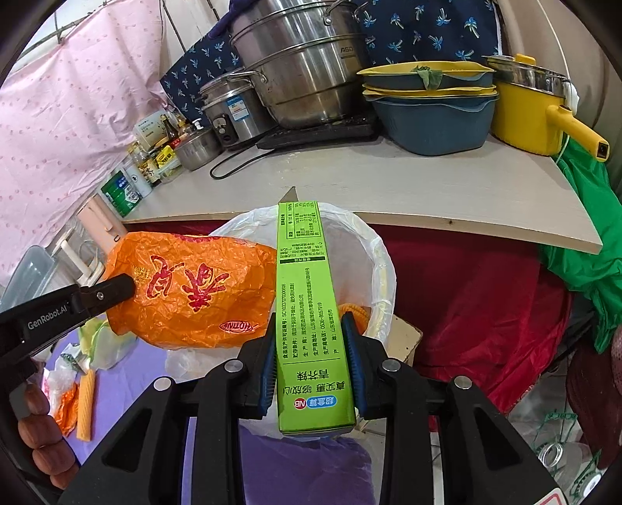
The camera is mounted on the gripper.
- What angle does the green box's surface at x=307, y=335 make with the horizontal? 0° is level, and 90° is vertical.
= 16°
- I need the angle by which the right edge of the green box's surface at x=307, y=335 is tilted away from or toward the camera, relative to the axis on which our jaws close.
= 3° toward
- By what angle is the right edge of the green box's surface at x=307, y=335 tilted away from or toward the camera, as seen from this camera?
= 4° toward
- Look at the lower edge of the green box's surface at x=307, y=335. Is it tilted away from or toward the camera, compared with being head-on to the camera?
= Toward
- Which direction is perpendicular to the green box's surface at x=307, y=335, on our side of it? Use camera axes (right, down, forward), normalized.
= (-0.05, -0.72, -0.69)
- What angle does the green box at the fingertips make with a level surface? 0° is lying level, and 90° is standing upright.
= 1°
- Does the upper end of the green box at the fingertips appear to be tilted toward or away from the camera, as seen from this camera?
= Away
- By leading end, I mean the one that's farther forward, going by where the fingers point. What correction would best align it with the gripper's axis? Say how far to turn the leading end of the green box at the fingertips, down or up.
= Turn it 30° down
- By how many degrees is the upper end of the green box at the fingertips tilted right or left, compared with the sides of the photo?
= 6° left
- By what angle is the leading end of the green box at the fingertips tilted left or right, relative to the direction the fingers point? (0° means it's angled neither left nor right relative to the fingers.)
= 7° left
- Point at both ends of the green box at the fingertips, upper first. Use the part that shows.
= x=296, y=201 and x=321, y=435
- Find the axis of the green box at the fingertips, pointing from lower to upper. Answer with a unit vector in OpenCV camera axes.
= (-0.10, -0.68, 0.72)
